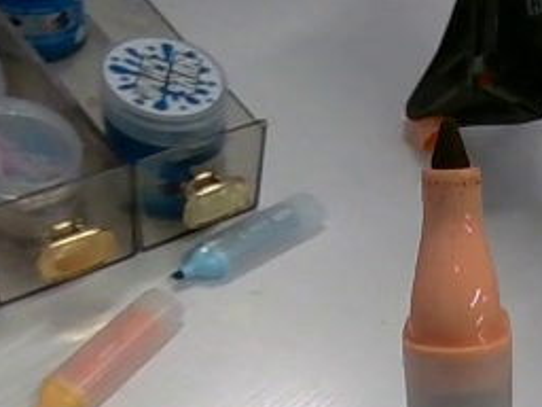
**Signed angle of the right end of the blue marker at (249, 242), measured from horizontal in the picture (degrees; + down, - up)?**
-27

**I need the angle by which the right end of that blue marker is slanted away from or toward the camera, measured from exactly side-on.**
30° away from the camera

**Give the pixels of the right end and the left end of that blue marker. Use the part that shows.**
(322, 205) and (175, 280)

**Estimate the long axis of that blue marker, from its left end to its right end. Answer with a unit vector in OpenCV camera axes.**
(0.75, -0.38, 0.54)

